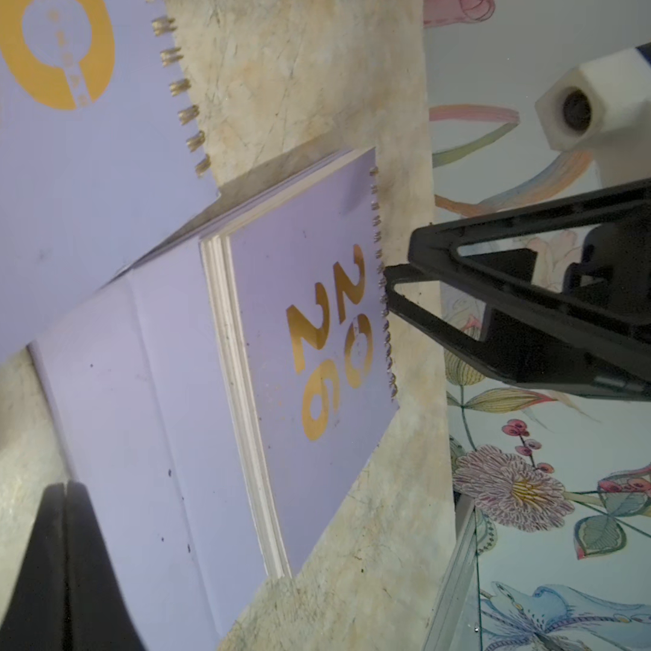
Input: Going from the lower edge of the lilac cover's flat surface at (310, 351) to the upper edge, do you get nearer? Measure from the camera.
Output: yes
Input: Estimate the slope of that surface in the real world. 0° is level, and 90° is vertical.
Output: 0°
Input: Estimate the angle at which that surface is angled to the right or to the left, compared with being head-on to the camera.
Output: to the right by 66°
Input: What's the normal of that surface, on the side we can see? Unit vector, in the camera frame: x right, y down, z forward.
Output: [0.92, 0.11, -0.38]
